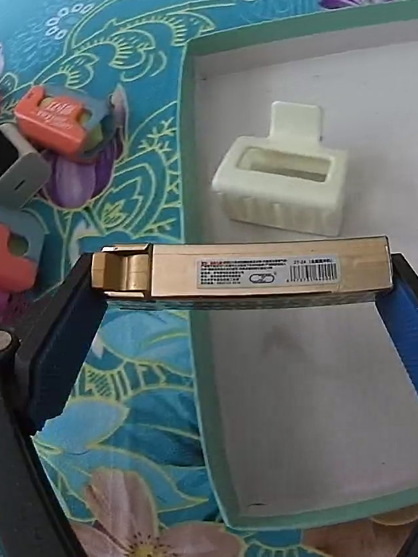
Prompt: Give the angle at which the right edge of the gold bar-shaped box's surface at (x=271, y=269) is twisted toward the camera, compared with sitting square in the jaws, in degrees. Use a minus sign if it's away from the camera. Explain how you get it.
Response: Normal (right, down, forward): x=-0.09, y=-0.18, z=-0.98
Line between the fingertips: x=1.00, y=0.01, z=-0.07
Result: 2

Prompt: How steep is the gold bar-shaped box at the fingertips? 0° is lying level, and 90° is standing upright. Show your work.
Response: Ends: left (x=92, y=272); right (x=390, y=260)
Axis, right to left (right, down, forward): x=-1.00, y=0.03, z=0.09
Up: x=-0.22, y=-0.29, z=-0.93
Result: 7 degrees

